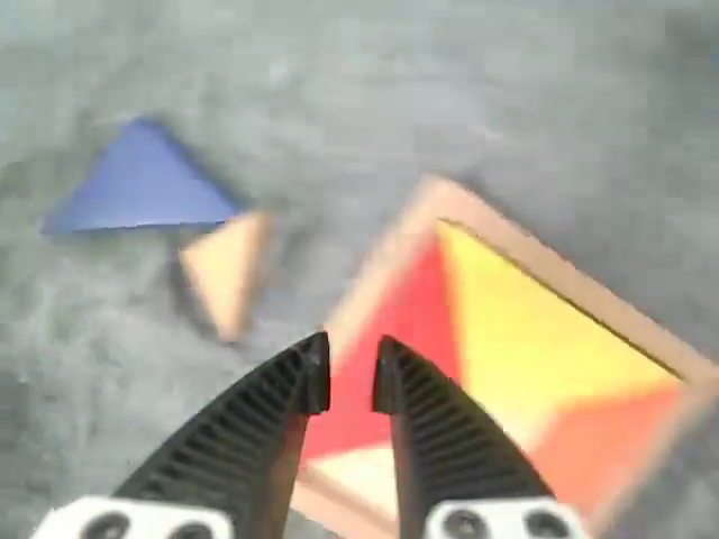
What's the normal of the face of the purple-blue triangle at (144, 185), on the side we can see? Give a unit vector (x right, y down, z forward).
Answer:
[-0.04, 0.22, -0.98]
